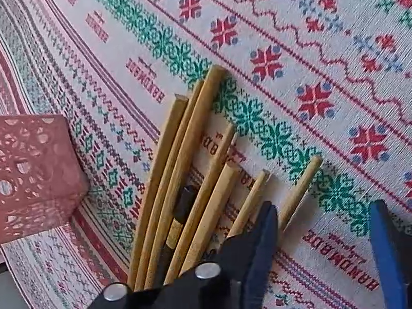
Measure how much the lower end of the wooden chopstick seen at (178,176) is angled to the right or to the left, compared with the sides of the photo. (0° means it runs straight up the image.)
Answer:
18° to the left
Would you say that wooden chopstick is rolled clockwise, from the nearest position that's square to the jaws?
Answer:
Yes
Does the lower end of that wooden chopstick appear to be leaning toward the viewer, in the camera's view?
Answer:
No
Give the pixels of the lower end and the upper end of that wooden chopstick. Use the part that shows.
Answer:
(147,288) and (220,66)
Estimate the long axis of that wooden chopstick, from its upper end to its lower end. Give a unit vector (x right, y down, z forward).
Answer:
[-0.34, 0.86, 0.38]
